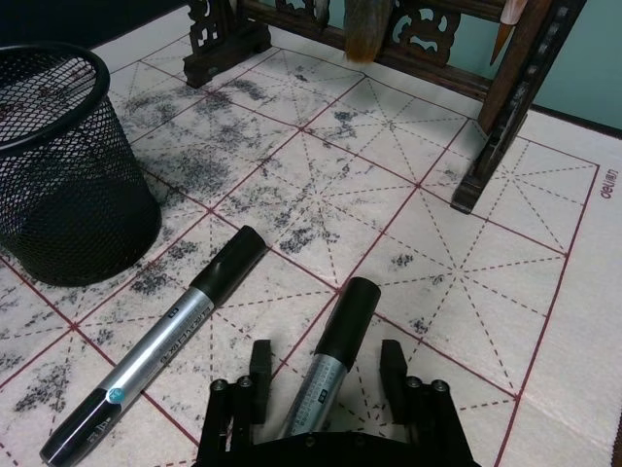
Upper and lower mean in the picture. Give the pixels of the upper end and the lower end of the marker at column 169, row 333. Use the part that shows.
column 258, row 234 and column 49, row 465

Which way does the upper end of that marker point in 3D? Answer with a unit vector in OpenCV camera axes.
(0.54, -0.67, 0.51)

